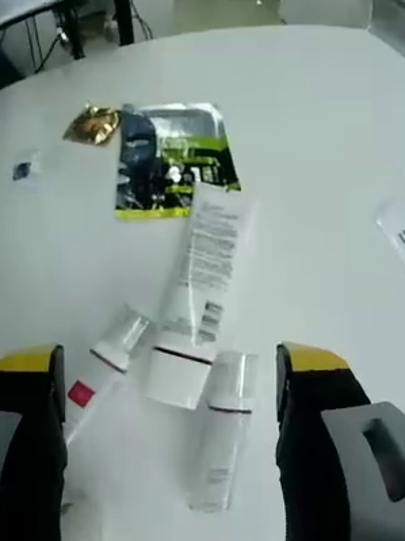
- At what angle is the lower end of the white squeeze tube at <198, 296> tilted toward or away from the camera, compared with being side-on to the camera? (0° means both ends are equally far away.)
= Toward the camera by 26 deg
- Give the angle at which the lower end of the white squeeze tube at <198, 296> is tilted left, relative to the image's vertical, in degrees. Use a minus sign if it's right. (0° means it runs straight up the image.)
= 14
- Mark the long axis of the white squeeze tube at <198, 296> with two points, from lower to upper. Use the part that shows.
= <169, 403> and <223, 188>
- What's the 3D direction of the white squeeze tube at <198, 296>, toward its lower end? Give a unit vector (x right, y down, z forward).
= (-0.21, 0.86, -0.46)
